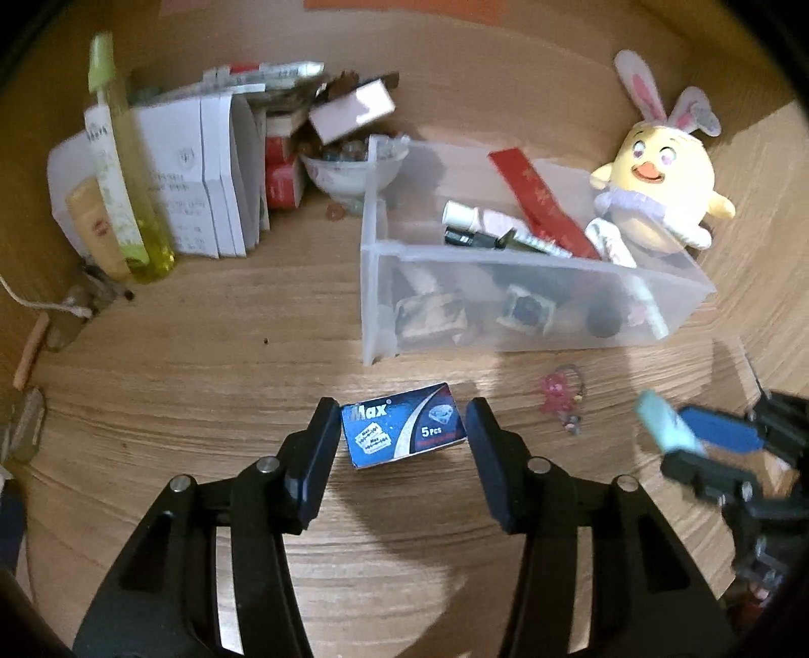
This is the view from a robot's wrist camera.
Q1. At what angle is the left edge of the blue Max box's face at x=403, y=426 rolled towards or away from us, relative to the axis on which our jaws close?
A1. 6° towards us

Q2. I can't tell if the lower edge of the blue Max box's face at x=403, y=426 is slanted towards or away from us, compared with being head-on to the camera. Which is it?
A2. towards us

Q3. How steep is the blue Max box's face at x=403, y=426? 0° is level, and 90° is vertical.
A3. 6°

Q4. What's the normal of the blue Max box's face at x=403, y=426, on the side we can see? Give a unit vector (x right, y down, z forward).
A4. [0.12, -0.57, -0.81]

